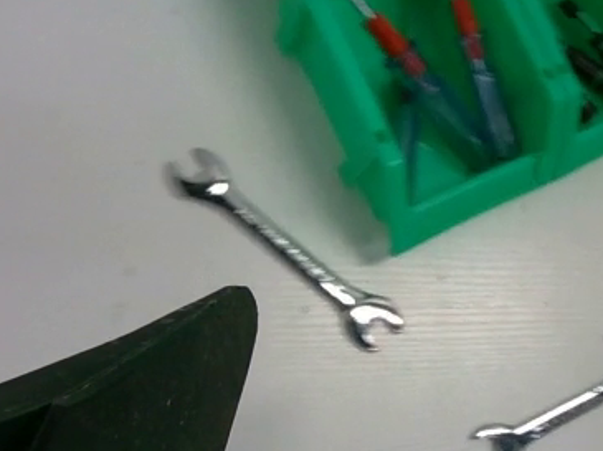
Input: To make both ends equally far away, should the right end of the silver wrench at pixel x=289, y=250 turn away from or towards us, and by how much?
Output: turn it 1° away from us
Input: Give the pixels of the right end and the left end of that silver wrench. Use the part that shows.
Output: x=394, y=339 and x=178, y=154
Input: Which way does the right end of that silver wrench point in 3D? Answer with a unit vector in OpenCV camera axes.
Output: x=0.75, y=0.66, z=-0.03
